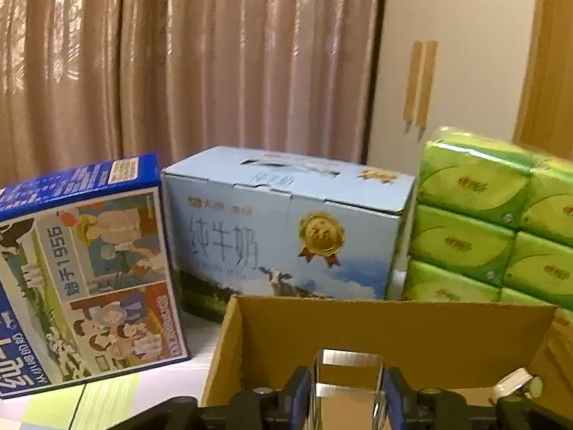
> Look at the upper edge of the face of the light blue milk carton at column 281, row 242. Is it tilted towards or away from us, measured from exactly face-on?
Towards us
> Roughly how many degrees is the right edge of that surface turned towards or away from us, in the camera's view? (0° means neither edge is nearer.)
28° towards us
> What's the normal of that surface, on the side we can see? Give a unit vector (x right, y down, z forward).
x=-0.41, y=0.37, z=-0.83
